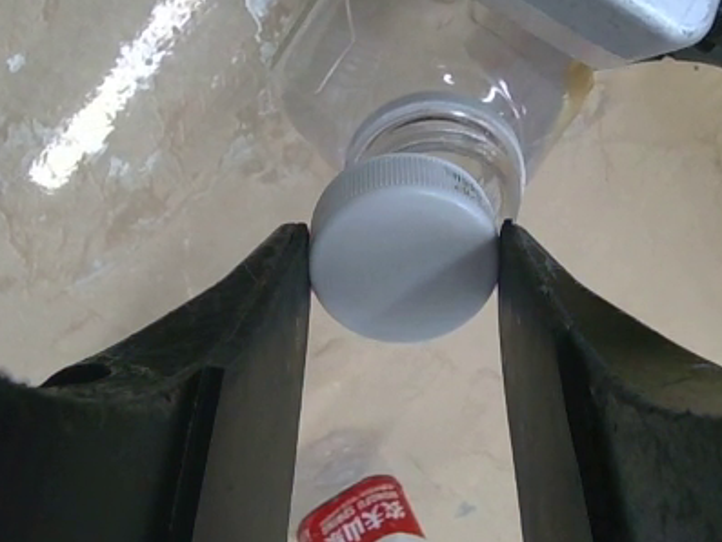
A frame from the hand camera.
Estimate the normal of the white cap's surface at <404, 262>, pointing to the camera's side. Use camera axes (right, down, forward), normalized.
[0.01, 0.59, -0.81]
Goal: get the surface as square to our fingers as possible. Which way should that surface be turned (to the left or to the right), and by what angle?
turn it 4° left
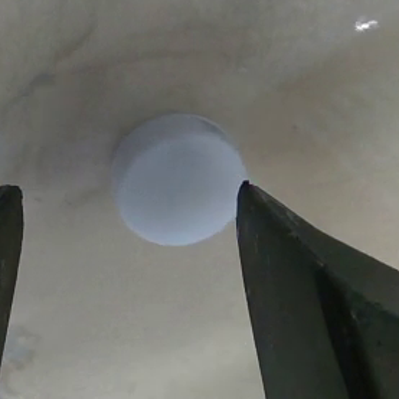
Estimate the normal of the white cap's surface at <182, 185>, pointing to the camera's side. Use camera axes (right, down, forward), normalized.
[0.26, 0.35, -0.90]
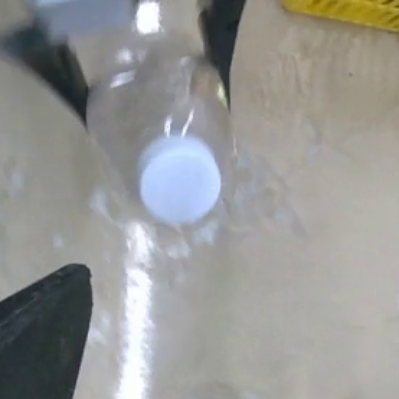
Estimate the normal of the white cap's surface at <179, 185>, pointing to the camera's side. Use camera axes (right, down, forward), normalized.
[0.22, 0.44, -0.87]
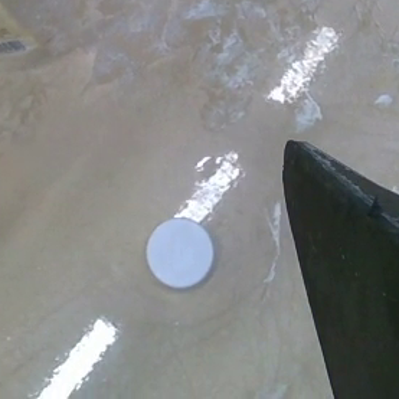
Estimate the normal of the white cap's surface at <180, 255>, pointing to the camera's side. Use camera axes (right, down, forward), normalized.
[-0.09, -0.18, -0.98]
